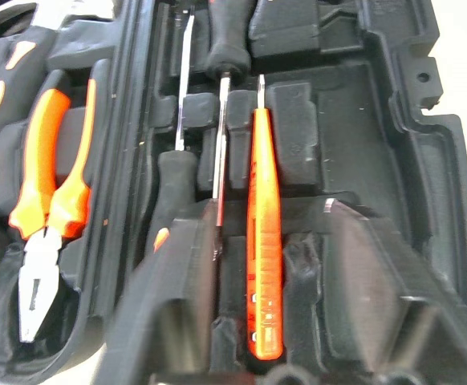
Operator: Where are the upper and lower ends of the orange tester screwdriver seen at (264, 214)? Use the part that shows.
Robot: (261, 75) and (266, 359)
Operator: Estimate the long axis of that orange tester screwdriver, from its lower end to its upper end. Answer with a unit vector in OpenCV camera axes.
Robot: x=0.01, y=-0.96, z=0.29
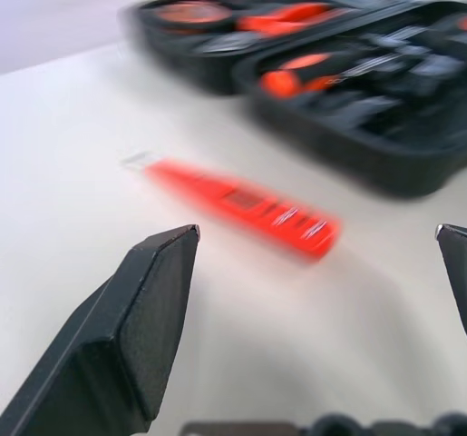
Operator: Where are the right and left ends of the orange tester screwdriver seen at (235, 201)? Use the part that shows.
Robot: (335, 242) and (127, 157)
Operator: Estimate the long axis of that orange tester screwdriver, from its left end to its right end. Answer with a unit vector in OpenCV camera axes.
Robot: x=0.76, y=0.34, z=-0.55
